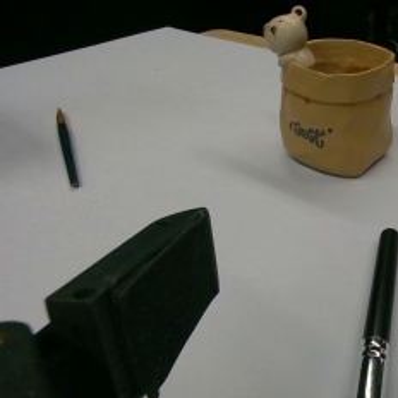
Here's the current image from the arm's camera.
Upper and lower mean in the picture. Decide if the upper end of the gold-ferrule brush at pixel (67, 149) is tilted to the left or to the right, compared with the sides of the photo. left
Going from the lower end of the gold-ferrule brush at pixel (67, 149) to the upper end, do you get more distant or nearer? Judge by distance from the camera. more distant
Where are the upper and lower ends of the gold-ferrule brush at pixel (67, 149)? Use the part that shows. (58, 108) and (75, 188)
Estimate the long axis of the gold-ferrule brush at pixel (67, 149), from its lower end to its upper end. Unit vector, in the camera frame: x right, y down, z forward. [-0.28, -0.52, 0.80]
